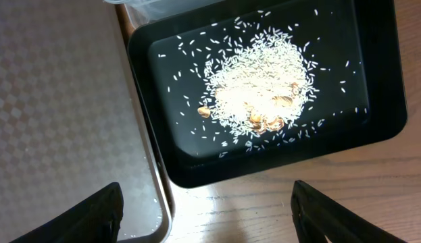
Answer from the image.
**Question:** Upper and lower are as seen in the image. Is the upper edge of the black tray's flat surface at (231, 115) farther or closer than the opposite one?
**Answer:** closer

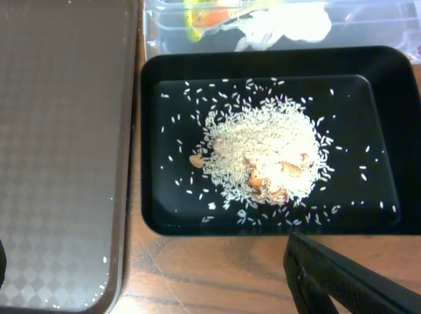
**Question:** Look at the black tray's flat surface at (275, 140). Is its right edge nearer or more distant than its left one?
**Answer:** more distant

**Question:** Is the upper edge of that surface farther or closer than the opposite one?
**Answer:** farther

